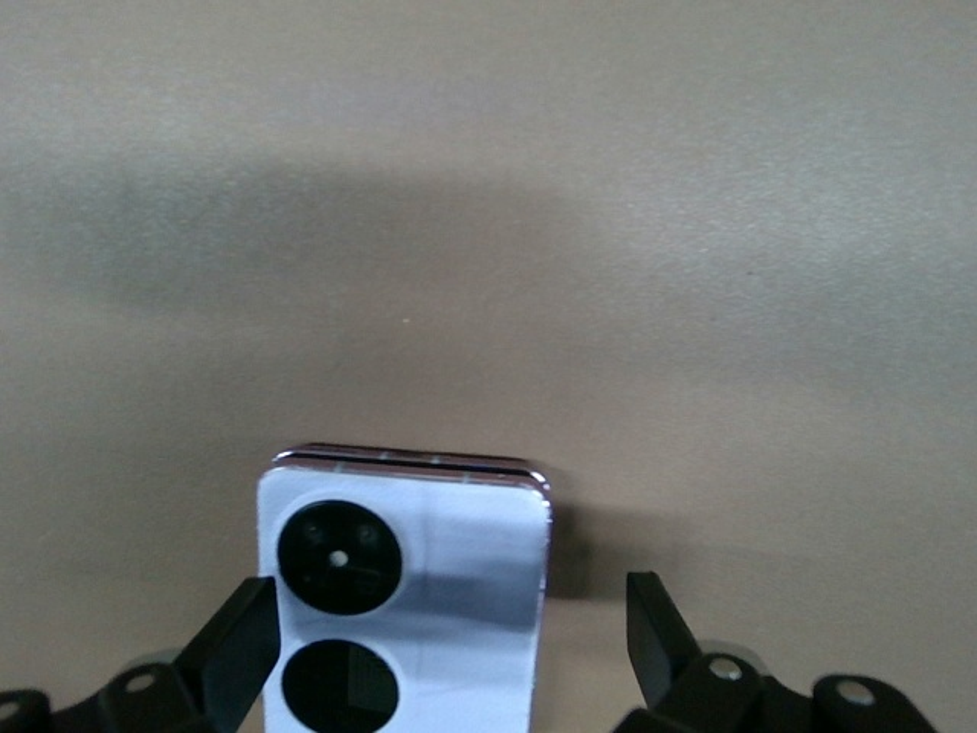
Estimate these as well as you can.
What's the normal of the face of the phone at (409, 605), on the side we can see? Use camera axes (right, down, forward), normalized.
(-0.04, 0.20, -0.98)
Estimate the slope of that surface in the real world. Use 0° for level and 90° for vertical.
2°.
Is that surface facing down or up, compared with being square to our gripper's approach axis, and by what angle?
5° down.
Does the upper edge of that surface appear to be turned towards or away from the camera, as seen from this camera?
Towards.
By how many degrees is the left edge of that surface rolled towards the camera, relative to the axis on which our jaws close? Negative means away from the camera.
-3
